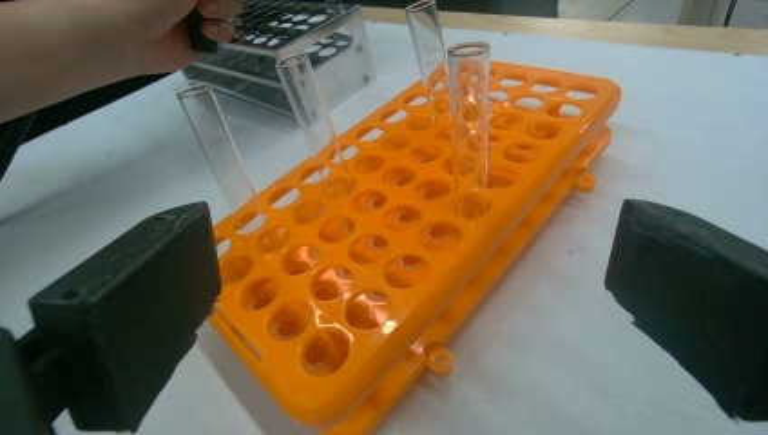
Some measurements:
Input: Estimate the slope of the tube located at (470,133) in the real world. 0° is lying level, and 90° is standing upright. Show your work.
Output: Ends: upper (469,42); lower (470,218)
Axis, lower to upper (right, down, forward): x=-0.14, y=-0.79, z=-0.60
Up: x=-0.20, y=-0.70, z=-0.68
Result: 82°
